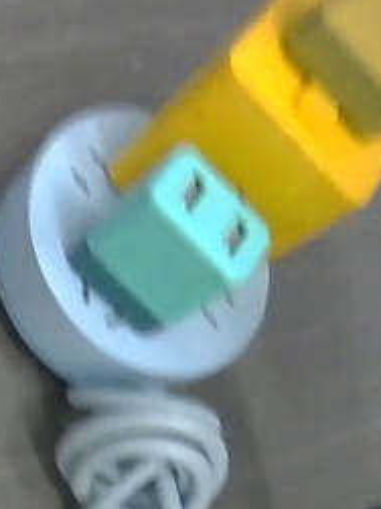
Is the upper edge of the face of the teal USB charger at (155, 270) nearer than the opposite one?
Yes.
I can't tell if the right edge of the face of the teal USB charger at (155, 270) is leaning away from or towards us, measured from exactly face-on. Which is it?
Towards.
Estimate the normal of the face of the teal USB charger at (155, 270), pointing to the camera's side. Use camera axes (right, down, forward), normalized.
(-0.39, 0.59, -0.71)
